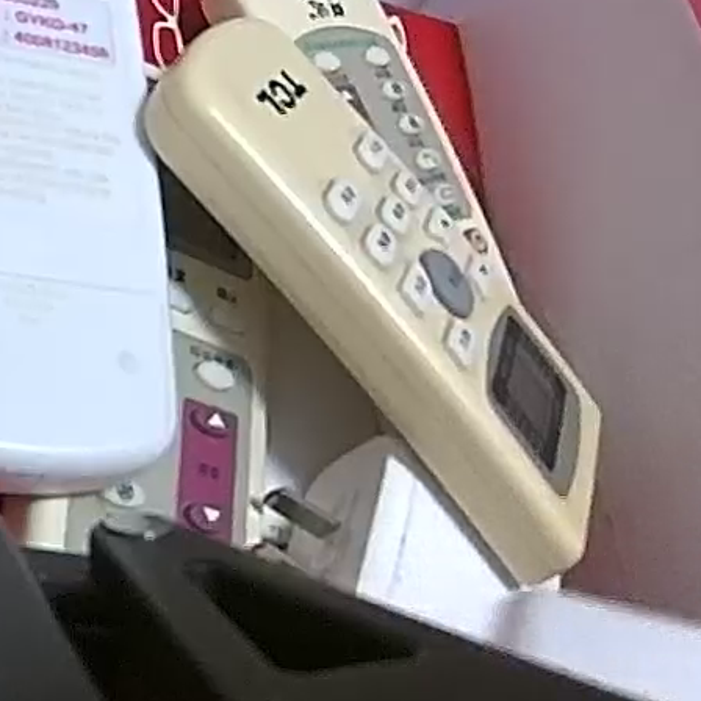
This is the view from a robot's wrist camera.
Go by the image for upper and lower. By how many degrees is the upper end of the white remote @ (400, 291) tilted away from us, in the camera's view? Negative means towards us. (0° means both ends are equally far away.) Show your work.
Ends: upper (188, 47); lower (590, 548)
Axis, lower to upper (right, down, forward): (-0.64, -0.75, -0.18)
Result: -11

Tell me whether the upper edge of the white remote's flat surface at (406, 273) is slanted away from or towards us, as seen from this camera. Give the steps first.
Normal (right, down, forward): (0.70, -0.48, -0.53)
Result: away from us

